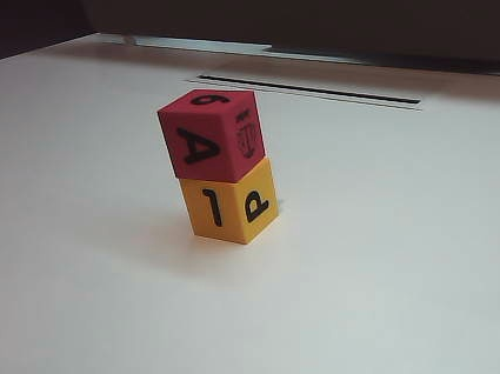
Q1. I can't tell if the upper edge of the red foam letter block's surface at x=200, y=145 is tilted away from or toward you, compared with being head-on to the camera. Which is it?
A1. toward me

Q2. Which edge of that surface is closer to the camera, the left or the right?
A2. the right edge

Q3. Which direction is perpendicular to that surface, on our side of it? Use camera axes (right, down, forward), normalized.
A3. [-0.46, 0.43, -0.77]

